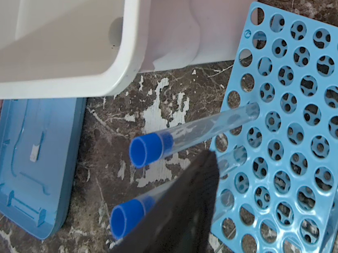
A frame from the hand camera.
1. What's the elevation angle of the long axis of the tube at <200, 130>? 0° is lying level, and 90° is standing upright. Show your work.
Ends: left <129, 157>; right <259, 108>
Axis, right to left (right, down, forward): [-0.71, 0.16, -0.68]
Up: [-0.76, 0.12, -0.64]
Result: 86°
